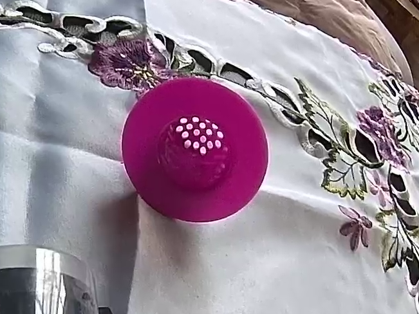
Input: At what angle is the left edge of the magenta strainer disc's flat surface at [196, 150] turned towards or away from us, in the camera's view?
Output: 4 degrees away from us.
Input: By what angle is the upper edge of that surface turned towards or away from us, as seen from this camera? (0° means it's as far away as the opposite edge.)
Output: 15 degrees towards us.
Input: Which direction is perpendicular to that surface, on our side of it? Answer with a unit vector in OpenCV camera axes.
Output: x=-0.03, y=0.26, z=-0.96
